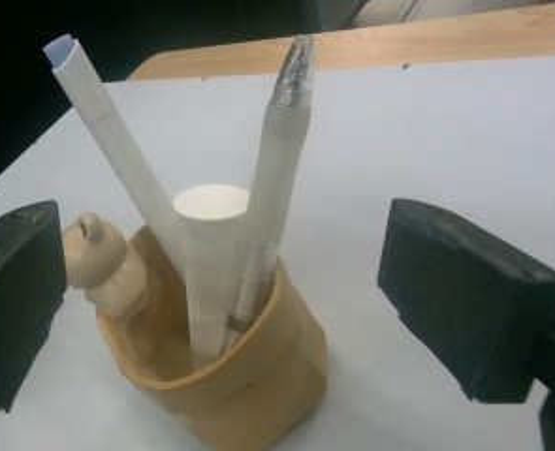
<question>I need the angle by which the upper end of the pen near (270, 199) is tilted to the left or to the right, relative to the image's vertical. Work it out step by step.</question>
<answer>Ends: upper (305, 36); lower (236, 351)
Result: 12° right</answer>
